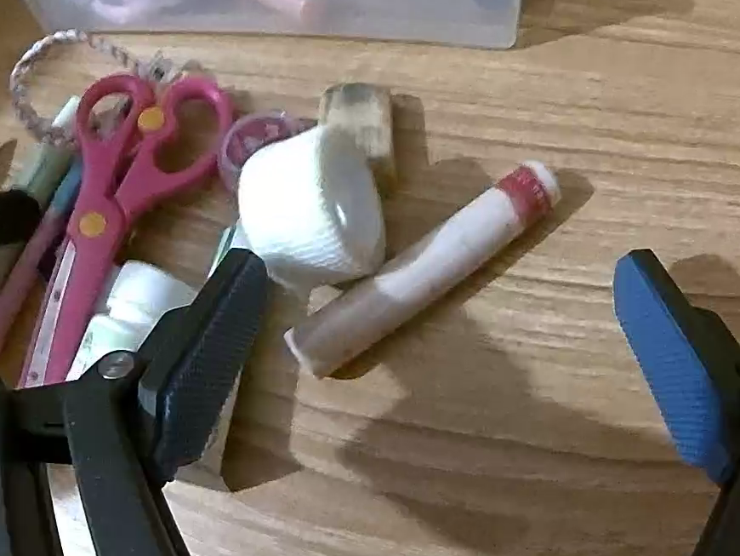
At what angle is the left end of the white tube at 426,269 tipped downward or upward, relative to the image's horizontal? down by 37°
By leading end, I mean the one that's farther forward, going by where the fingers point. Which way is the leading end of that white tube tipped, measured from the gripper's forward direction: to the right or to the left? right
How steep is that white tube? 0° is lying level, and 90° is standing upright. 2°
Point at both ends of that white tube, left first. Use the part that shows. 298,360 and 550,172
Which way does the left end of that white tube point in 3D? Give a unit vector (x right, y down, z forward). x=-0.81, y=0.59, z=-0.06
